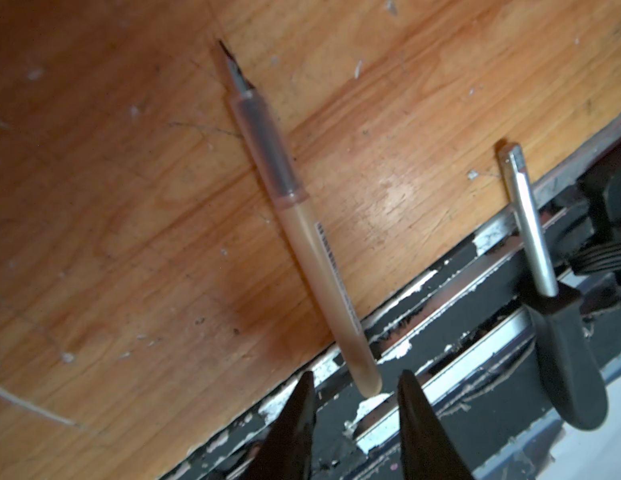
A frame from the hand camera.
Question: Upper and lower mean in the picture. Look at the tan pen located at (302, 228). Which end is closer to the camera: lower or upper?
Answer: the upper end

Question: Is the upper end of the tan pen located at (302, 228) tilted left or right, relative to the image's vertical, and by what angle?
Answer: left by 24 deg

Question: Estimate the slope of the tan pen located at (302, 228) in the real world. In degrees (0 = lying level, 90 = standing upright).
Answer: 1 deg

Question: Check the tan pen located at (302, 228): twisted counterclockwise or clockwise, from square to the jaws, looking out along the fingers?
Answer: counterclockwise

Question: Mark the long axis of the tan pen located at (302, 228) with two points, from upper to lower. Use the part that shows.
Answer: (220, 41) and (375, 395)

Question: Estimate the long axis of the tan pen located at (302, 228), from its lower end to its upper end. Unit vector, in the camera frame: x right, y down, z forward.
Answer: (-0.40, -0.87, -0.28)

